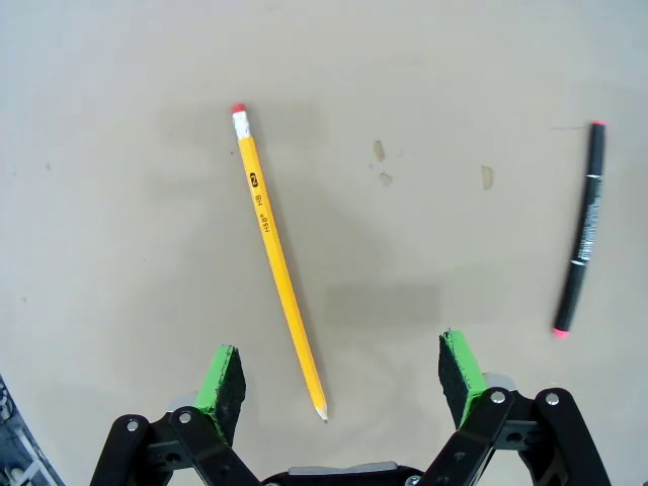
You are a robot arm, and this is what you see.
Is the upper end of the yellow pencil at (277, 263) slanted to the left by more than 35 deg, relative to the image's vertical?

nope

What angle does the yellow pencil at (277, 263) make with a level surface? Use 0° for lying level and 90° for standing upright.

0 deg

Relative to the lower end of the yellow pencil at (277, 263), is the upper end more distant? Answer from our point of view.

nope

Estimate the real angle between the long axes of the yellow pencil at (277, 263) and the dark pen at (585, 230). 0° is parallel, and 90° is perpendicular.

21 deg

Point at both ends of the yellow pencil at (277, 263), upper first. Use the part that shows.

(236, 104) and (325, 420)

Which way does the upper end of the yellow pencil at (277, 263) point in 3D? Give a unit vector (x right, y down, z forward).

x=-0.23, y=-0.95, z=-0.20

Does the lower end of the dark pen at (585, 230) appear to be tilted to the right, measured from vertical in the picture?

nope

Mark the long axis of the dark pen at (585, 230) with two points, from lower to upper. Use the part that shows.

(558, 337) and (598, 120)

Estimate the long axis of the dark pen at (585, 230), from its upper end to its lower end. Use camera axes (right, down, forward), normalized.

x=-0.12, y=0.97, z=0.19

